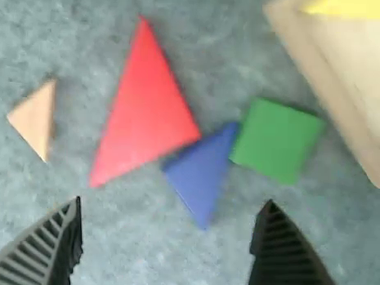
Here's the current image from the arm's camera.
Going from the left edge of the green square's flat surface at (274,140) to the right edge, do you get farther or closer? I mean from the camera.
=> Farther
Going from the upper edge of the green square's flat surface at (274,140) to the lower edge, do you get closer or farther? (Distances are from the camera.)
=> Farther
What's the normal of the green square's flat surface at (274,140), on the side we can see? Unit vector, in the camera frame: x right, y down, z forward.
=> (0.11, 0.27, -0.96)
